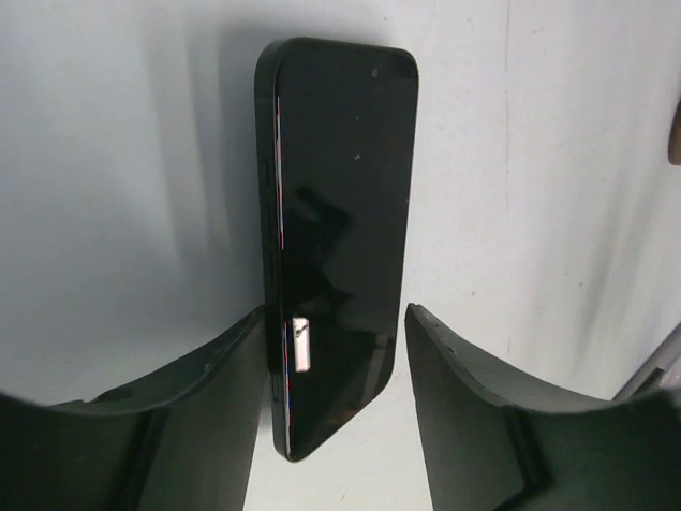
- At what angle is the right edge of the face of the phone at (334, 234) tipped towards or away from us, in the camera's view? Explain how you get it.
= Normal (right, down, forward): [0.67, 0.27, -0.69]
Result: Away by 43 degrees.
